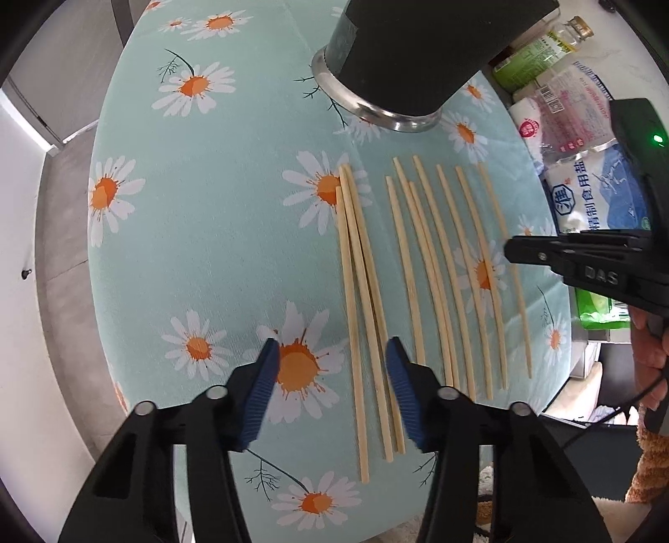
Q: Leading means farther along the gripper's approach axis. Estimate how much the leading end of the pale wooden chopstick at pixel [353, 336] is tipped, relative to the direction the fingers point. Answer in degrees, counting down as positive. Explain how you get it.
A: Ends: upper [338, 186]; lower [365, 483]
Axis, lower to upper (right, down, forward): (-0.10, -0.99, 0.08)
Fingers: (0.00, -0.23, 0.97)
Result: -72
